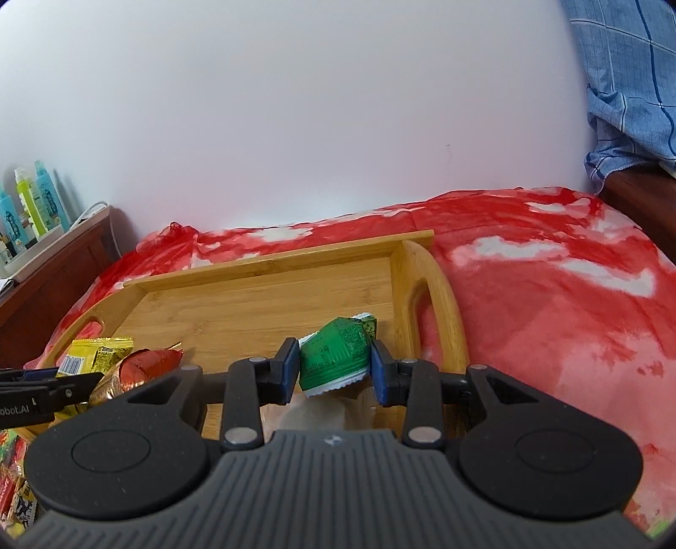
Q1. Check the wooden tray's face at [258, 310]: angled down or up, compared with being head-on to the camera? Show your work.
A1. Normal (right, down, forward): x=-0.23, y=-0.82, z=-0.52
Result: Up.

